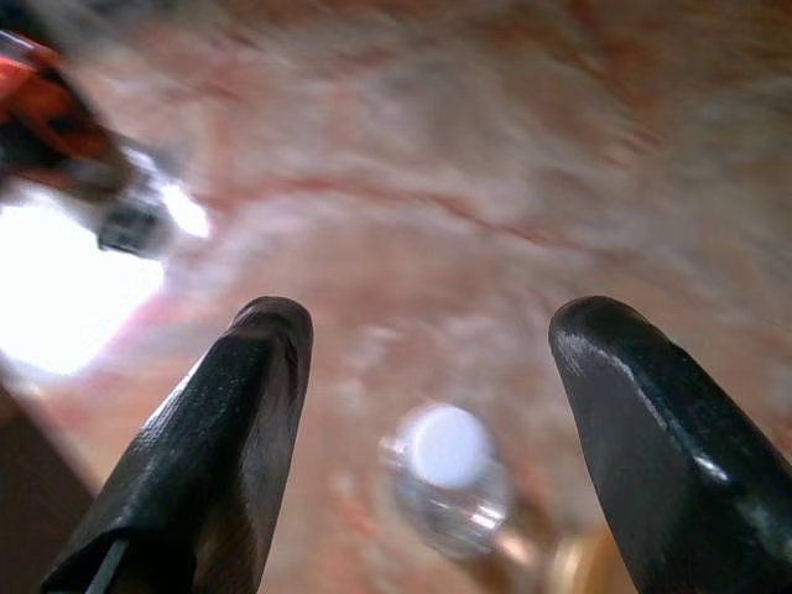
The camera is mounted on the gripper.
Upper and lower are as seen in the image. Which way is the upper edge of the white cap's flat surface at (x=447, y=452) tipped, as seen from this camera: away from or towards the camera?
Away.
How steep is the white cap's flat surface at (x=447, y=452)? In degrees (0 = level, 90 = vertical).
3°.
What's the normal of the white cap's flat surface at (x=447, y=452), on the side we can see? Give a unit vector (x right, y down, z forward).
x=-0.17, y=-0.53, z=-0.83
